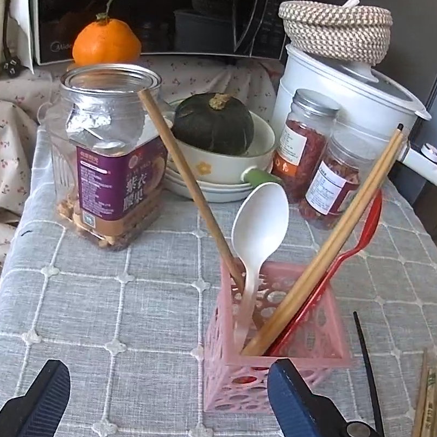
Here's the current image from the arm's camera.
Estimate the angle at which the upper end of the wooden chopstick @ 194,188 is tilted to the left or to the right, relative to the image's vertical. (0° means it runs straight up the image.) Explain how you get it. Ends: upper 141,90; lower 243,290
Result: 27 degrees to the left
